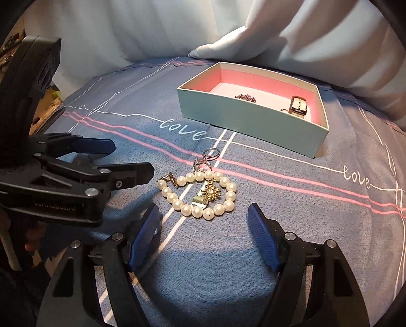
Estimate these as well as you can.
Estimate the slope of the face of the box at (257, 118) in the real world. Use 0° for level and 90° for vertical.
89 degrees

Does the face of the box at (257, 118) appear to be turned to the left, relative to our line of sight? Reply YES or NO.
YES

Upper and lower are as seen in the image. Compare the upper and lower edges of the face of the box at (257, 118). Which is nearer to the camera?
Upper

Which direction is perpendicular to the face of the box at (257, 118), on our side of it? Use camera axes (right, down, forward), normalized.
[-0.48, 0.70, -0.53]

